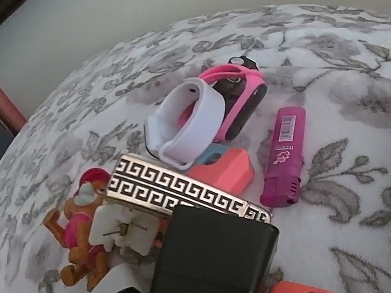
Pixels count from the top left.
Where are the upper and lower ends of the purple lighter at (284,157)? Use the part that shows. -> (292,105) and (278,208)
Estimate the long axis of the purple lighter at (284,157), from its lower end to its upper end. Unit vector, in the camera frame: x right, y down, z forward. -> [0.23, -0.73, 0.65]
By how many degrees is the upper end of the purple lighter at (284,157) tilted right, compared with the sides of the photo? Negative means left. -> 7
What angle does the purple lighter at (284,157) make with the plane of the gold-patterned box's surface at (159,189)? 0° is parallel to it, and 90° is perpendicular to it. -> 22°
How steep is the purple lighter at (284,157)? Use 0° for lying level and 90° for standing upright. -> 1°
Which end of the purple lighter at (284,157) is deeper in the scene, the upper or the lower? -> upper
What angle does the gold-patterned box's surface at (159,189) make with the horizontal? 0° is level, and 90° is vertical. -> 46°
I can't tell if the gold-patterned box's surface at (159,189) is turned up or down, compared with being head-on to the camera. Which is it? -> up
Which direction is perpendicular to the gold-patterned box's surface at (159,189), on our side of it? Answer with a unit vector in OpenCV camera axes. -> [0.15, -0.29, -0.95]
